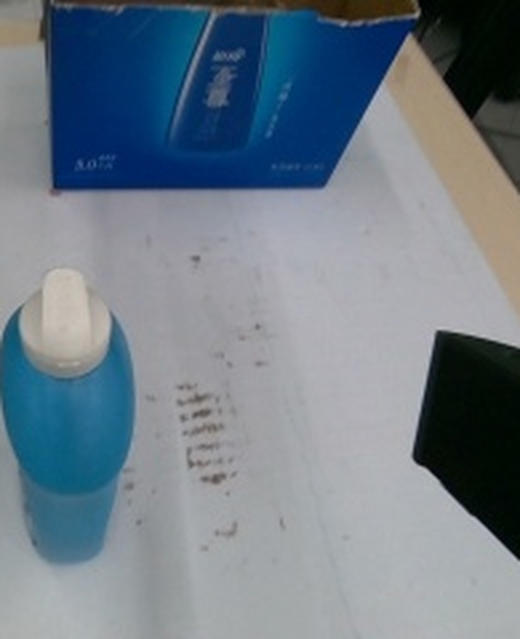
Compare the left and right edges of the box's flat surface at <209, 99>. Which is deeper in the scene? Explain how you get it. Normal (right, down, forward): [0.20, 0.84, -0.51]
Result: Right
